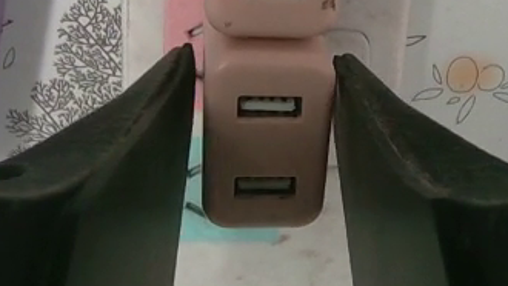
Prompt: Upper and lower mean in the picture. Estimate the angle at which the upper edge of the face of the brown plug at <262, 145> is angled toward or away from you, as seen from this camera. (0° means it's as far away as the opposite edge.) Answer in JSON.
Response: {"direction": "toward", "degrees": 30}

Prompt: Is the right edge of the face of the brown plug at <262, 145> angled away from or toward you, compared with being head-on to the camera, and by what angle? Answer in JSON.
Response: {"direction": "away", "degrees": 5}

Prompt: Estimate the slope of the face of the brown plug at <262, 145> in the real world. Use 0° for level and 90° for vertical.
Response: 2 degrees

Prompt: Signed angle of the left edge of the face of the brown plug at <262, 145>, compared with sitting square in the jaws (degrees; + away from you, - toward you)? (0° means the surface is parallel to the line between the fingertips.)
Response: -5

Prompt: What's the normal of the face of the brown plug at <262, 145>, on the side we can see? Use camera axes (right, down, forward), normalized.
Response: (0.06, 0.50, -0.87)

